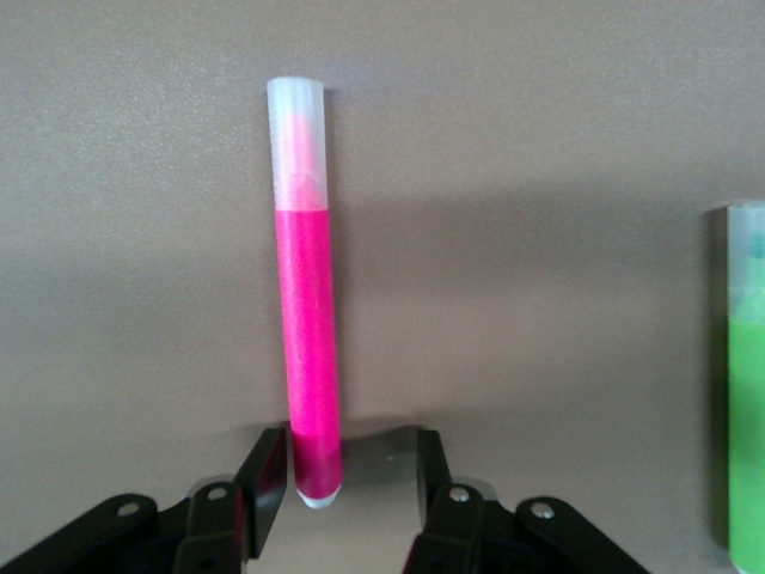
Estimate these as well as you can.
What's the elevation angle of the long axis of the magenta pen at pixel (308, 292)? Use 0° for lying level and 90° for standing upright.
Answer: 4°
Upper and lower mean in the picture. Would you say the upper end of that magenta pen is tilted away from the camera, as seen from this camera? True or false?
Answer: false
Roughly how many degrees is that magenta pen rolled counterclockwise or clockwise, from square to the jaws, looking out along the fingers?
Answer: 1° counterclockwise
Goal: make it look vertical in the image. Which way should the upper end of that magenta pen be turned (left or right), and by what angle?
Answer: turn it 3° right
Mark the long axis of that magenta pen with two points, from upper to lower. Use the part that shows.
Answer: (296, 77) and (321, 507)
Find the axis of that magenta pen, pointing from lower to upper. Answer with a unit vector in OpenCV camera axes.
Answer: (-0.03, -0.99, -0.16)
